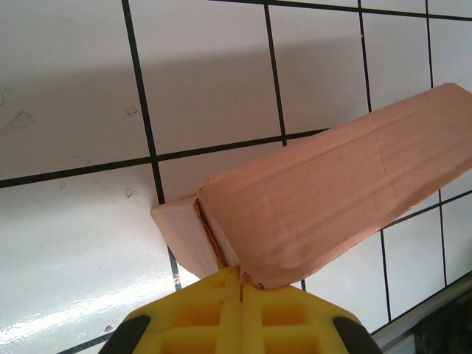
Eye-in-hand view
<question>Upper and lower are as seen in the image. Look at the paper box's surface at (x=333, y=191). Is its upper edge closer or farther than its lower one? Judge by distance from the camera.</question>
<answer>farther</answer>
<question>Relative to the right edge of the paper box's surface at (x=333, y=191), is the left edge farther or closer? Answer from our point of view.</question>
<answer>closer</answer>
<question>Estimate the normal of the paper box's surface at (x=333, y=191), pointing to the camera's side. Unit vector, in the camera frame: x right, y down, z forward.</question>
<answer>[0.21, -0.50, -0.84]</answer>
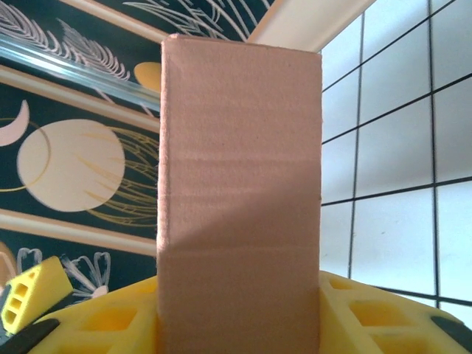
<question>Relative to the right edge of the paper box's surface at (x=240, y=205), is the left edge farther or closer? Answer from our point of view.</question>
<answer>closer</answer>
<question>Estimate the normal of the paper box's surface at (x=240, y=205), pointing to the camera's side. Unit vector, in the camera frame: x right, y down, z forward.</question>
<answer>[0.17, -0.02, -0.98]</answer>
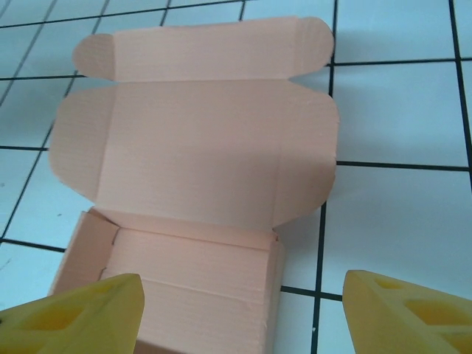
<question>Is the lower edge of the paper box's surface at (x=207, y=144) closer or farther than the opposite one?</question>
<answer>closer</answer>
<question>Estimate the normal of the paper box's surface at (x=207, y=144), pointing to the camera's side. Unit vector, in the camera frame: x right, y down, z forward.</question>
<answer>[-0.30, -0.12, -0.95]</answer>
